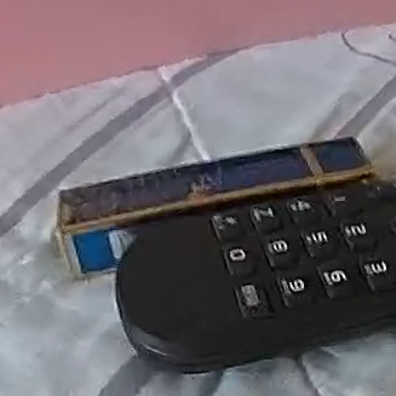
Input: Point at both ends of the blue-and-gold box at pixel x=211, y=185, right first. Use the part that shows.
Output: x=369, y=150 and x=54, y=225
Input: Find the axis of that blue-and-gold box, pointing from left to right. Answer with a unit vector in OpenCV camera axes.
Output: [0.97, -0.23, 0.10]
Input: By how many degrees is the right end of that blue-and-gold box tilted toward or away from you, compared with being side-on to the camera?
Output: Away by 7°
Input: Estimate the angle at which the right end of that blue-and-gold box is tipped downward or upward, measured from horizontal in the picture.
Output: Up by 13°
